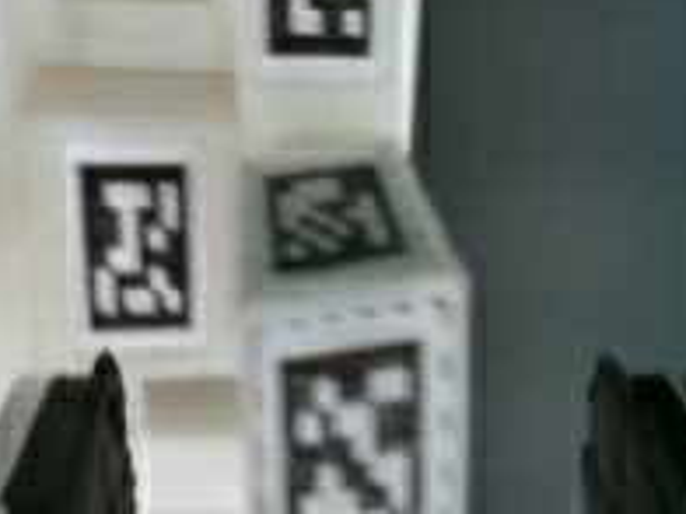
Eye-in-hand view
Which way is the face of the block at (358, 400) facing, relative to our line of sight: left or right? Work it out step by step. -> Normal (right, down, forward): x=0.14, y=0.44, z=-0.89
Result: right
